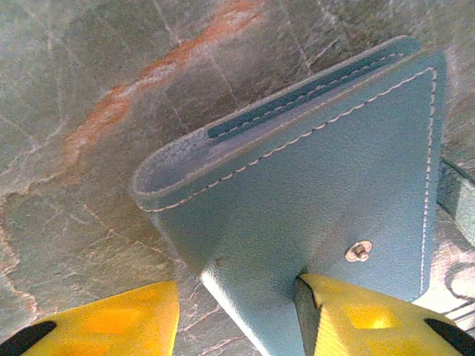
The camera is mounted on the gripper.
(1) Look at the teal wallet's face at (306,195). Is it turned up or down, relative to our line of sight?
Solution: Down
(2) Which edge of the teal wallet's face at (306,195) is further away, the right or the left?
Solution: Right
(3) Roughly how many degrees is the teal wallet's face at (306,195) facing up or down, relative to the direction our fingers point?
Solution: Down by 8°
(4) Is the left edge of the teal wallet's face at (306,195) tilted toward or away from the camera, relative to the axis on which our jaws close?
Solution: Toward
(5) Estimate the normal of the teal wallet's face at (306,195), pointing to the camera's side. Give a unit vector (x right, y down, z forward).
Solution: [0.28, 0.53, -0.80]
